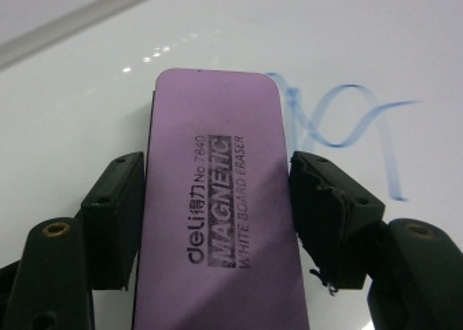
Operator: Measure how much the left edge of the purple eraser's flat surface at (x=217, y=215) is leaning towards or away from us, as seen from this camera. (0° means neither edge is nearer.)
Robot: 8 deg towards.
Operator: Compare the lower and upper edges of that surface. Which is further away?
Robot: Upper.
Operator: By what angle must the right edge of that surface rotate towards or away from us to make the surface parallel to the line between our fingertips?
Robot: Turn it 3 deg towards us.
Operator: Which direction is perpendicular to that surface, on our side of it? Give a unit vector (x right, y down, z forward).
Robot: (0.17, -0.42, -0.89)
